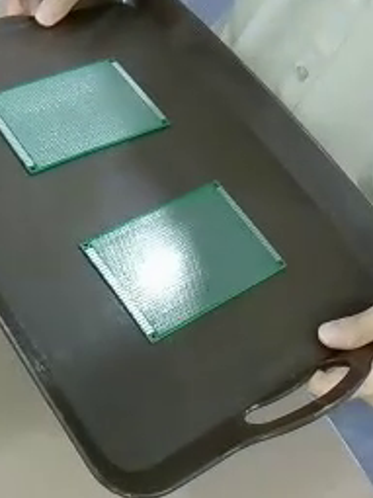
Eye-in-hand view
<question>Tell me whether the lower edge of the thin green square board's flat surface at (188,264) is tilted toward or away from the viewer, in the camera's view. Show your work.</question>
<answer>Normal (right, down, forward): [0.28, -0.52, -0.81]
Result: Toward.</answer>
